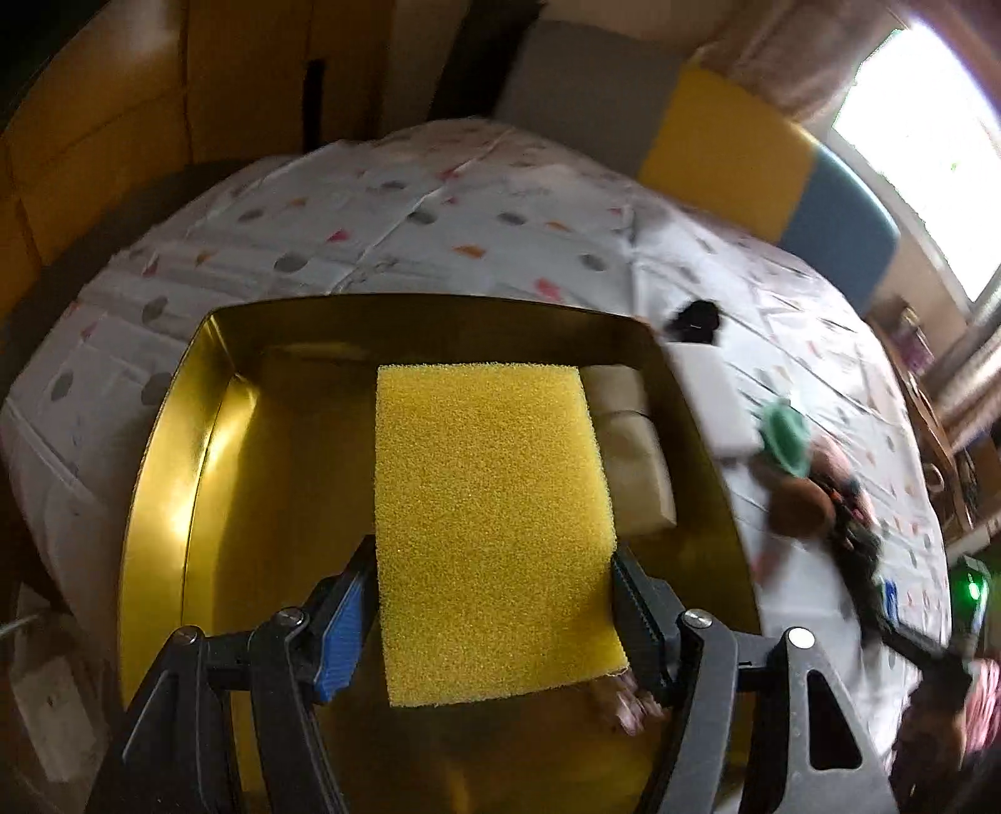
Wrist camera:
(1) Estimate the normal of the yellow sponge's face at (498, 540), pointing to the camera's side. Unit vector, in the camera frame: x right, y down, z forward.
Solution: [0.12, -0.47, -0.87]
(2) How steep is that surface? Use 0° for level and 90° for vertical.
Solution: 9°
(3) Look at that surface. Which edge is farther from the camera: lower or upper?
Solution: upper
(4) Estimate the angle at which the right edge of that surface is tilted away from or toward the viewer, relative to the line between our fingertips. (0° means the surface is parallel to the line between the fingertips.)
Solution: 5° away
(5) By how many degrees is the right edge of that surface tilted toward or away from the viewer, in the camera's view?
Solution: 7° away
